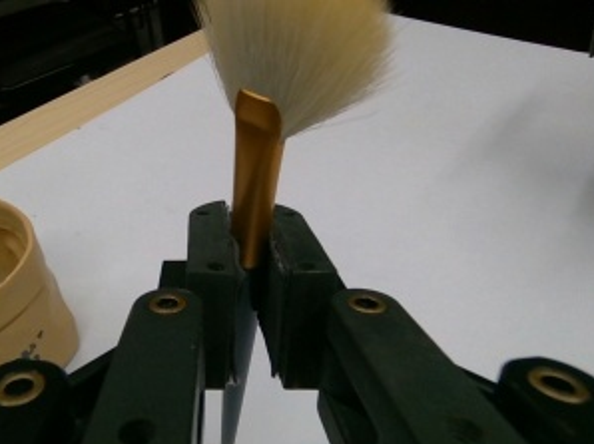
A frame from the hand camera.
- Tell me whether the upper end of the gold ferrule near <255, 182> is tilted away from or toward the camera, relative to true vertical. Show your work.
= Ends: upper <265, 91>; lower <246, 267>
Axis, lower to upper (right, down, forward): (0.15, -0.83, -0.54)
Up: (0.10, -0.73, -0.68)
Result: Away from the camera
